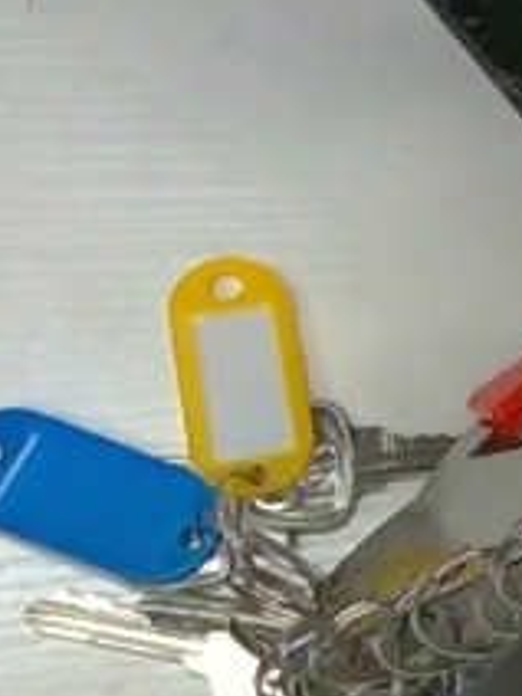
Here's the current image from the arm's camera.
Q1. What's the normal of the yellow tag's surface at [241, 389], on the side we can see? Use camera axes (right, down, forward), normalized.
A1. (-0.10, -0.42, -0.90)

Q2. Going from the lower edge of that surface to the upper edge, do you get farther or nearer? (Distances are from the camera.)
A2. Farther.

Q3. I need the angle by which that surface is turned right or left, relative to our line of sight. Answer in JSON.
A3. {"direction": "left", "degrees": 7}

